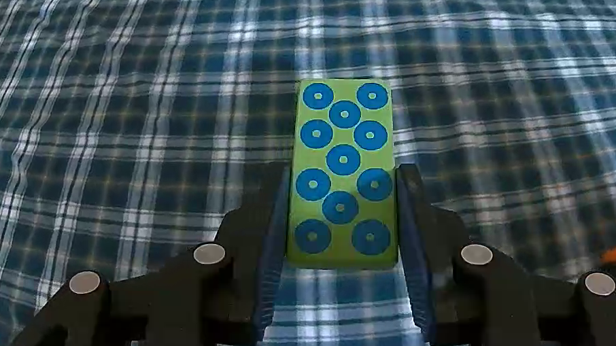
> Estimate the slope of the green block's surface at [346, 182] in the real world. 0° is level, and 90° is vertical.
7 degrees
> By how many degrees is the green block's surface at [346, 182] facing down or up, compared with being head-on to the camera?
18 degrees up
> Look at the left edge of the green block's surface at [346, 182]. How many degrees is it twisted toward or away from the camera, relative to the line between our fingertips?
1 degree toward the camera
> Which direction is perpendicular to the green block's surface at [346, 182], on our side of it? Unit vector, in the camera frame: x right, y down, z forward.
x=-0.04, y=-0.33, z=-0.94
